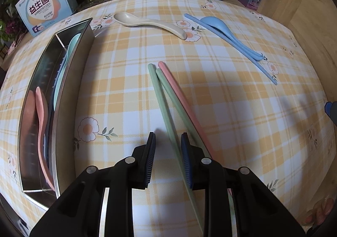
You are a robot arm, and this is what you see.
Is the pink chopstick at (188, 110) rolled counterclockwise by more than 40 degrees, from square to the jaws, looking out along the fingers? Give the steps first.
Ends: upper (160, 61); lower (215, 159)
Axis, lower to upper (right, down, forward): x=-0.44, y=-0.86, z=0.25
Fingers: x=-0.02, y=-0.38, z=0.93
Result: no

